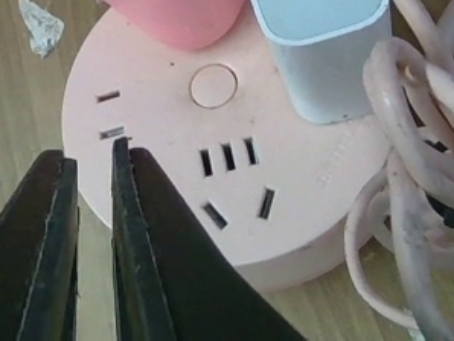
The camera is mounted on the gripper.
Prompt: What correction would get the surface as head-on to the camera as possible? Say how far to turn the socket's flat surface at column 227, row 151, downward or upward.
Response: Turn it down by 20°.

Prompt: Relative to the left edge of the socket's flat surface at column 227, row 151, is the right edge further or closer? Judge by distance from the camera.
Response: Closer.

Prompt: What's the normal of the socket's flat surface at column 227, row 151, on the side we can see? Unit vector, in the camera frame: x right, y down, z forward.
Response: [-0.27, -0.30, -0.91]

